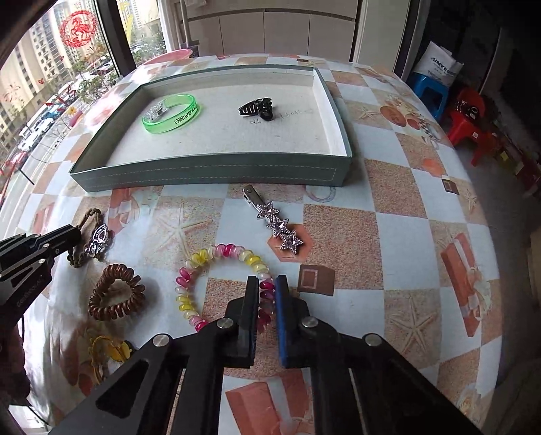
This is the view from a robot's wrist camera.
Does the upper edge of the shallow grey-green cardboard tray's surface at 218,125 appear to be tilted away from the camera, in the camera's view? yes
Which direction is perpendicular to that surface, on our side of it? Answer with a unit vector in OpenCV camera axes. x=0.00, y=-0.49, z=-0.87
